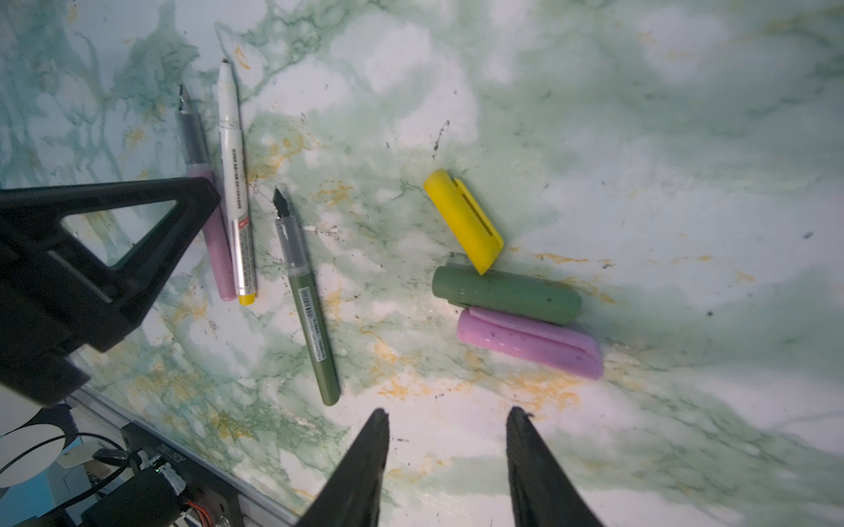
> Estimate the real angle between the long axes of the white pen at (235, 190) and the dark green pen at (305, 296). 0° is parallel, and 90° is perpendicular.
18 degrees
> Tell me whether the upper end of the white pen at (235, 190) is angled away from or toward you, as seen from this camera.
toward
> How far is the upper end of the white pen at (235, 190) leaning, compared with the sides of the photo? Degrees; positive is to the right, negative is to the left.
-6
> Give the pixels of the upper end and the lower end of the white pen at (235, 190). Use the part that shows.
(222, 58) and (247, 305)
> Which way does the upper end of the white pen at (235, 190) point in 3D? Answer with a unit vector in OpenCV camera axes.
x=0.10, y=-0.92, z=-0.37
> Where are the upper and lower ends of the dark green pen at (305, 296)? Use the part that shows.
(277, 188) and (333, 404)
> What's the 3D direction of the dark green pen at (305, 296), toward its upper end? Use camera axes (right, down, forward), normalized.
x=-0.17, y=-0.96, z=-0.22
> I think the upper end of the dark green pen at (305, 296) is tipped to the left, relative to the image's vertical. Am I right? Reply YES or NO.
YES
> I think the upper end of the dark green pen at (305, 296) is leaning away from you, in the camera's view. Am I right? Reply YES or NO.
NO
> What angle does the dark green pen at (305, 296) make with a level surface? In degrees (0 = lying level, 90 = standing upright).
0 degrees
